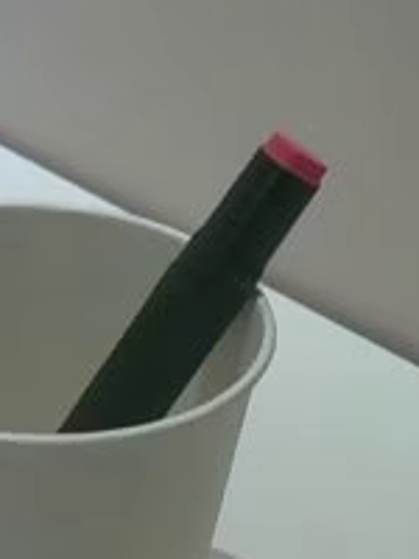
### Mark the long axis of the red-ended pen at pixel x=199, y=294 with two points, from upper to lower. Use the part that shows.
x=300, y=145 and x=95, y=450

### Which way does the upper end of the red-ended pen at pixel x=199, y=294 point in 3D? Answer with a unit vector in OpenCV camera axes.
[0.53, -0.82, -0.23]

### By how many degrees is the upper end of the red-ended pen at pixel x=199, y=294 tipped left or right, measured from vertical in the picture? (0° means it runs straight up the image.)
34° right

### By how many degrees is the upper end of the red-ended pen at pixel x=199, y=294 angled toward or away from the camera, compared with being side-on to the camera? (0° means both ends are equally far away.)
14° toward

